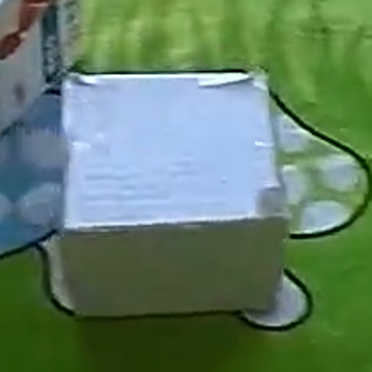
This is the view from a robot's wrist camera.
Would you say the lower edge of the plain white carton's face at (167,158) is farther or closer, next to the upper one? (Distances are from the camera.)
closer
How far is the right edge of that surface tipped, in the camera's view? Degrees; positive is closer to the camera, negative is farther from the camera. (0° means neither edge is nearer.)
2
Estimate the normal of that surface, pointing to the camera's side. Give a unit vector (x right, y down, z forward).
(-0.02, -0.61, -0.79)
